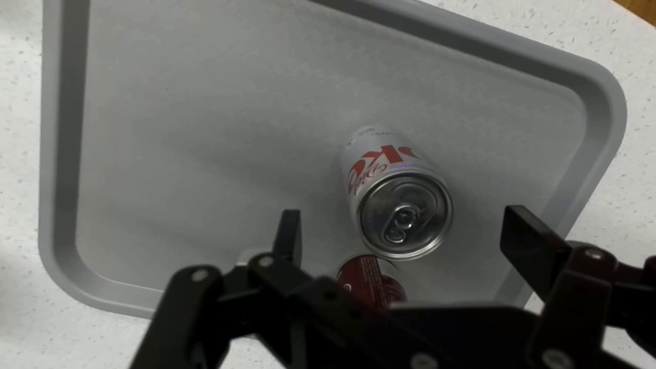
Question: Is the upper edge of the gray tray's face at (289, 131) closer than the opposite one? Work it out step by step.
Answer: Normal (right, down, forward): (0.04, 0.39, -0.92)
Result: yes

